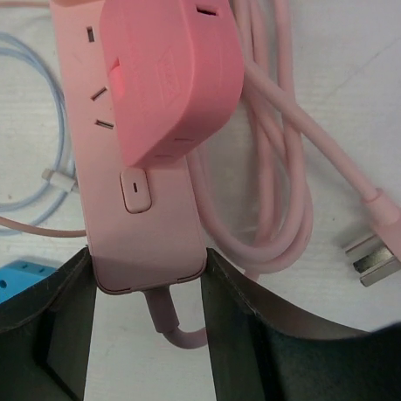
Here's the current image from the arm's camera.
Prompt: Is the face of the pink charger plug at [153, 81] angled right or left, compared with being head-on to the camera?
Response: left

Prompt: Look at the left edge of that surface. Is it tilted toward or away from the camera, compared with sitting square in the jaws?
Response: away from the camera

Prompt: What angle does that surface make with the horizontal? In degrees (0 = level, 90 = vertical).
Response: 50°

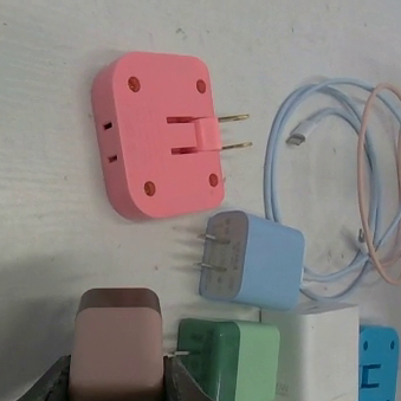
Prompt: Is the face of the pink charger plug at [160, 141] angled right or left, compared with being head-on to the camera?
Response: right

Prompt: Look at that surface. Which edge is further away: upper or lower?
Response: the upper edge

